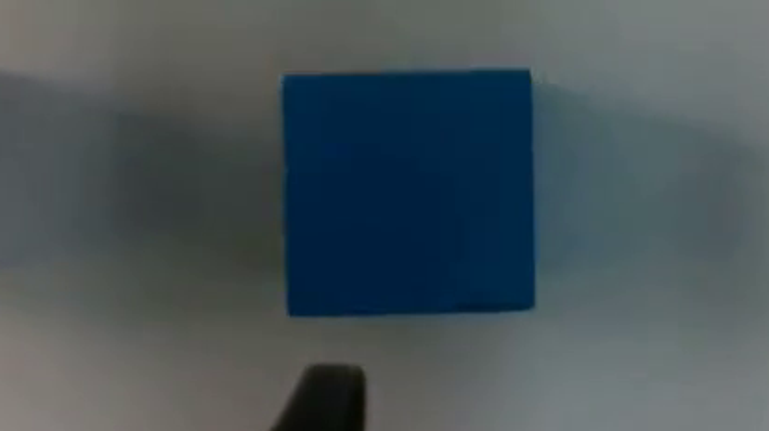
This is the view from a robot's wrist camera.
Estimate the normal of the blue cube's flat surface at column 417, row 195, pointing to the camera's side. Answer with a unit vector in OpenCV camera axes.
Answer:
x=-0.04, y=0.03, z=-1.00
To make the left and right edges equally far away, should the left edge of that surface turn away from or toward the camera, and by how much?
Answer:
turn it toward the camera by 1°
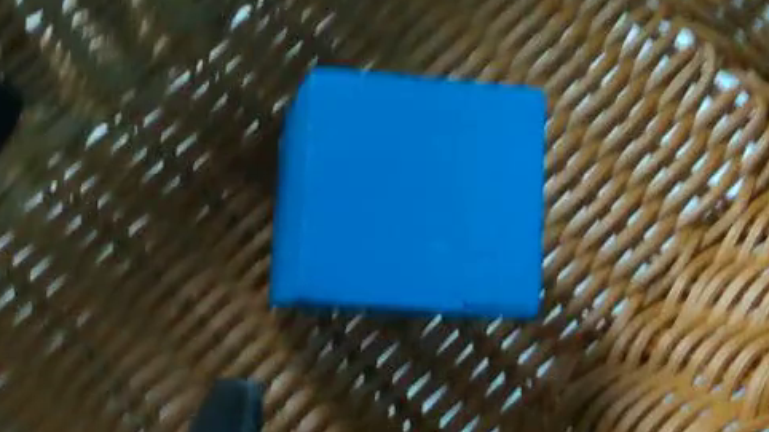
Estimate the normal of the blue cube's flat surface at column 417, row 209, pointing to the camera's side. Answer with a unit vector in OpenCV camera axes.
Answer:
x=0.08, y=-0.31, z=-0.95
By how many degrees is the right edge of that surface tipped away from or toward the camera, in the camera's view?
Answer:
away by 7°
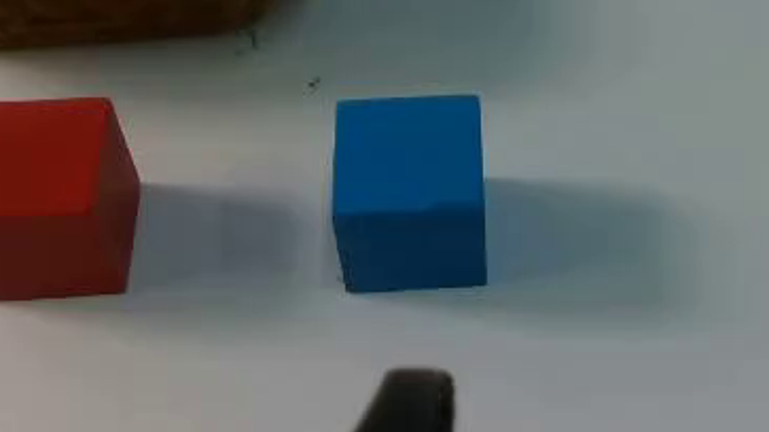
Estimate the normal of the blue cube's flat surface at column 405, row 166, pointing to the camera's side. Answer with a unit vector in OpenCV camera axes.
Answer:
x=-0.08, y=-0.59, z=-0.81
